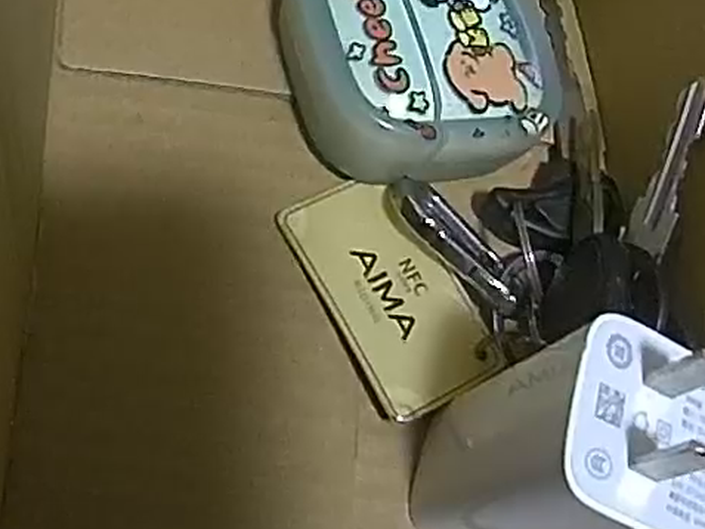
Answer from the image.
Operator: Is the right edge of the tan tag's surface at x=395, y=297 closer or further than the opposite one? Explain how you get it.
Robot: Normal (right, down, forward): x=0.29, y=-0.35, z=-0.89
Result: Further
